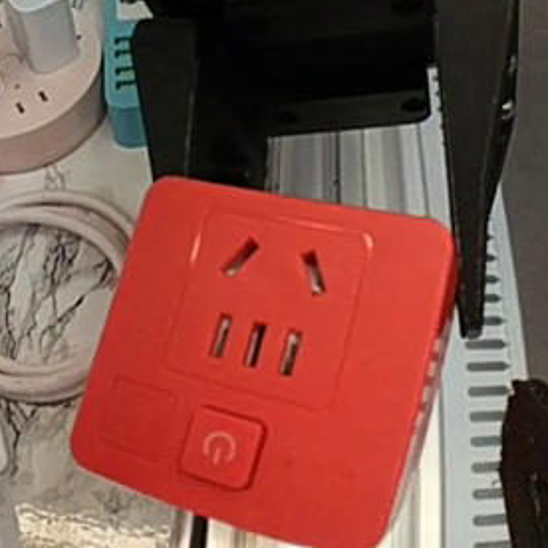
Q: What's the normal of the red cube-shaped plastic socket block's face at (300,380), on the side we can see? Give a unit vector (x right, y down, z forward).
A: [-0.27, -0.23, -0.93]
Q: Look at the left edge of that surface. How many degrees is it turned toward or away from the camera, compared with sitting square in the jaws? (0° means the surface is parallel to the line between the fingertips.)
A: away from the camera by 19 degrees
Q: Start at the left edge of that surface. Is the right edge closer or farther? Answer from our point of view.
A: closer
